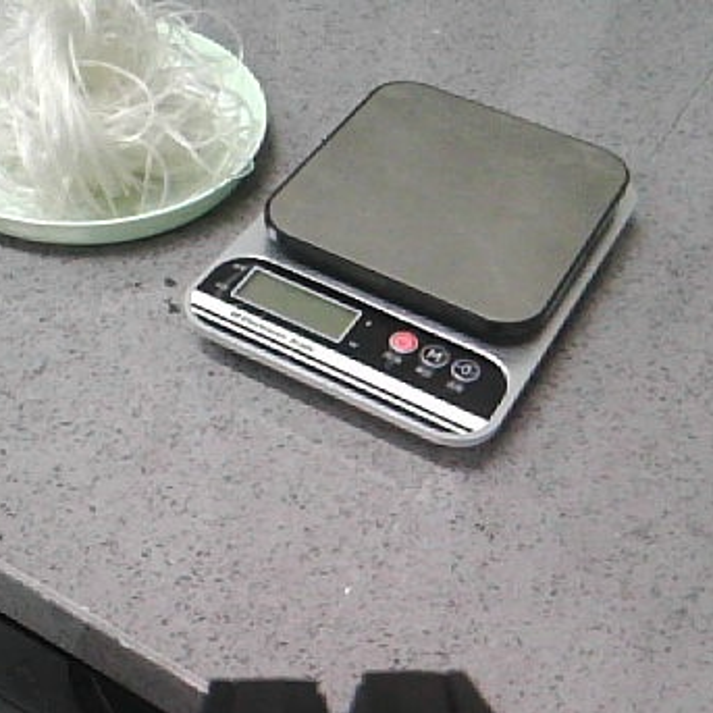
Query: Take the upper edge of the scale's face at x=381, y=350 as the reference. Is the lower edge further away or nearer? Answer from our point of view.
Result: nearer
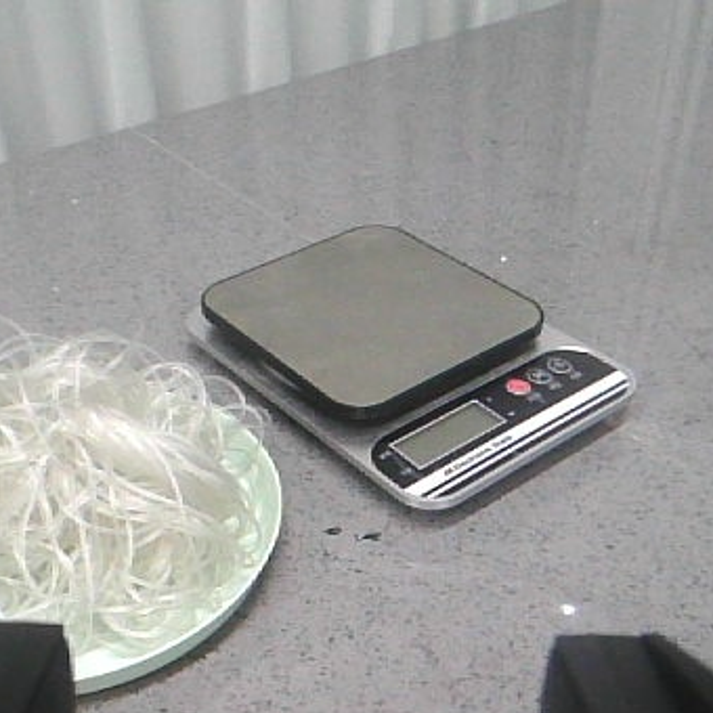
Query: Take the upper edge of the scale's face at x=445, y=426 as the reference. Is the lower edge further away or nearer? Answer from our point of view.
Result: nearer
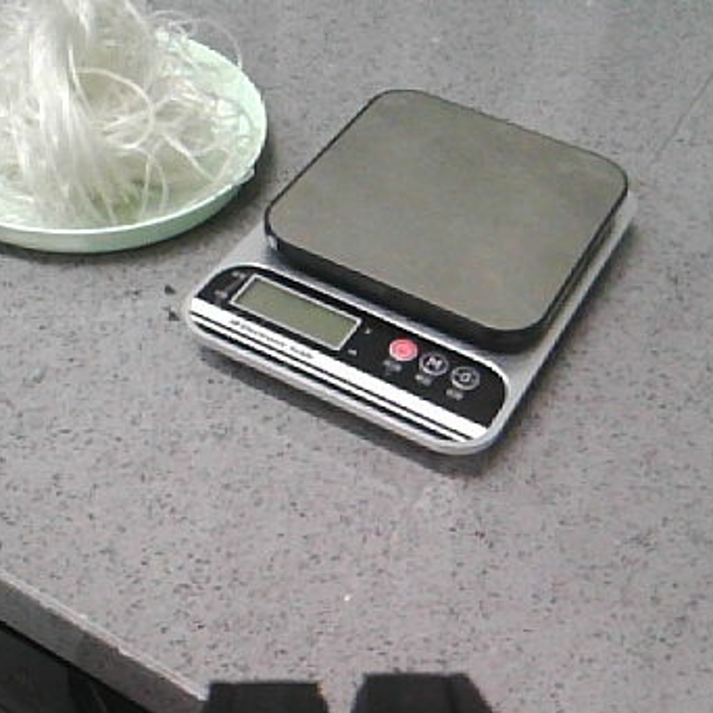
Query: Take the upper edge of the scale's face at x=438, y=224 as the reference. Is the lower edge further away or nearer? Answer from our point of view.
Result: nearer
